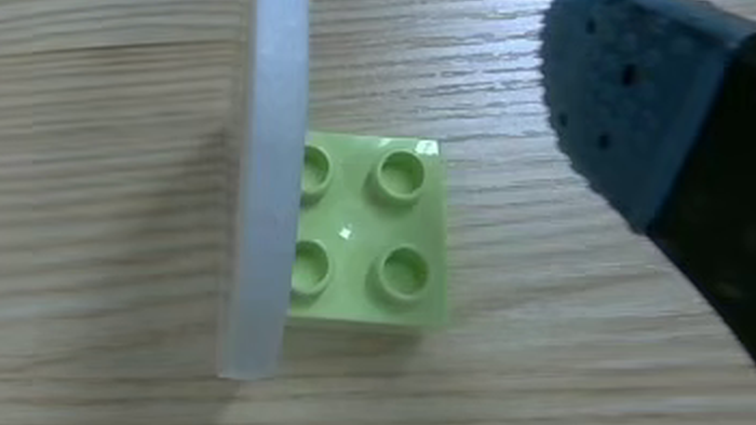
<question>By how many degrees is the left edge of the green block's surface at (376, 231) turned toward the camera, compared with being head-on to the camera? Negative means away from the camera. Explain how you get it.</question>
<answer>Normal (right, down, forward): x=0.10, y=-0.16, z=-0.98
Result: 6</answer>
